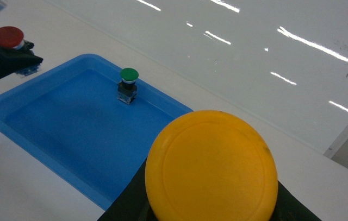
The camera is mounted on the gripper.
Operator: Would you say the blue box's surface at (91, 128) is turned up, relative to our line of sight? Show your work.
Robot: Normal (right, down, forward): (0.23, -0.66, -0.71)
Result: yes
